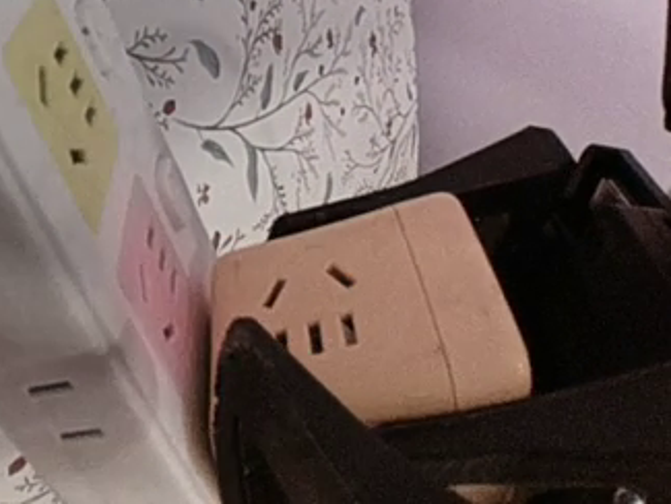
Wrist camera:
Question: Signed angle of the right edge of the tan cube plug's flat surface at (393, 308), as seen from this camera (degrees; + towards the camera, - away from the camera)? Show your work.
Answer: Normal (right, down, forward): [-0.11, -0.72, -0.68]
Result: 4

